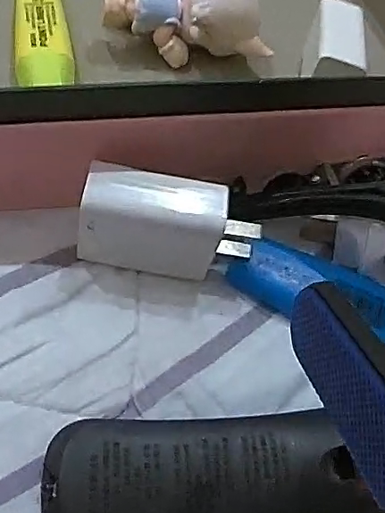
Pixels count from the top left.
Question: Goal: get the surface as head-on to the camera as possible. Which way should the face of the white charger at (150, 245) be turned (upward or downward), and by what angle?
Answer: turn it 53° upward

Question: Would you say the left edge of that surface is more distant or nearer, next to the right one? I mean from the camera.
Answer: more distant

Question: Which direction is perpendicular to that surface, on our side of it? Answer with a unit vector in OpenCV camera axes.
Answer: x=-0.11, y=0.80, z=-0.58

